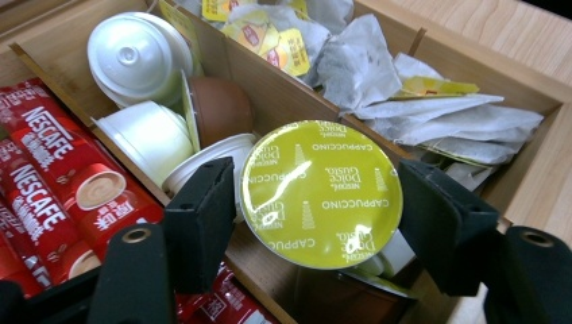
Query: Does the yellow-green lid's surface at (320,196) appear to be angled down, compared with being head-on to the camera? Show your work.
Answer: Normal (right, down, forward): (0.10, -0.52, -0.85)
Result: No
